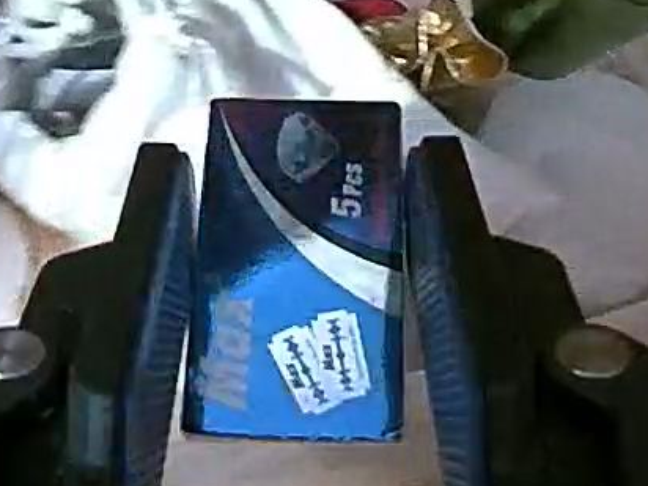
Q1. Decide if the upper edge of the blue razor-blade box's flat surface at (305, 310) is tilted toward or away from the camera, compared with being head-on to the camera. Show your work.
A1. Normal (right, down, forward): x=0.02, y=-0.25, z=-0.97
Result: away

